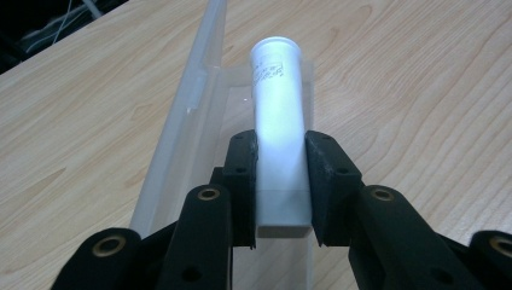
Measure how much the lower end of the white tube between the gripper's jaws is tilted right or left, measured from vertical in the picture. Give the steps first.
Ends: lower (286, 237); upper (274, 37)
Result: 4 degrees right

